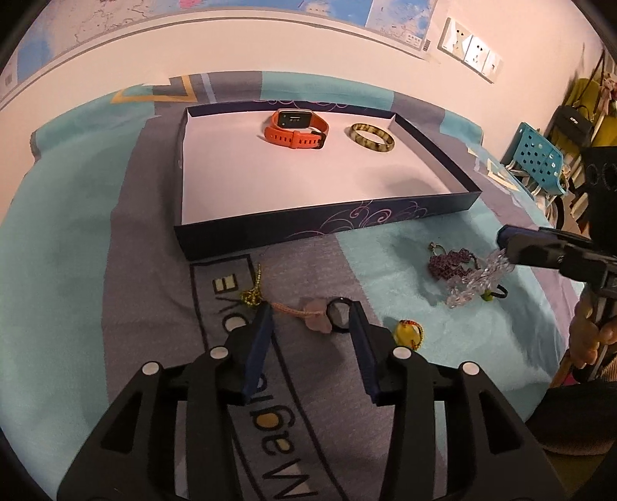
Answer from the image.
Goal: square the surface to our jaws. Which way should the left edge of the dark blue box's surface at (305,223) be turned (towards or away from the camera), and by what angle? turn it 21 degrees away from the camera
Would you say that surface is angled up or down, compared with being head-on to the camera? down
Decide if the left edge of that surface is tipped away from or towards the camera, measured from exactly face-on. towards
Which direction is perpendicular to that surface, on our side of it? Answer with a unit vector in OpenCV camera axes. [0.35, 0.79, -0.50]
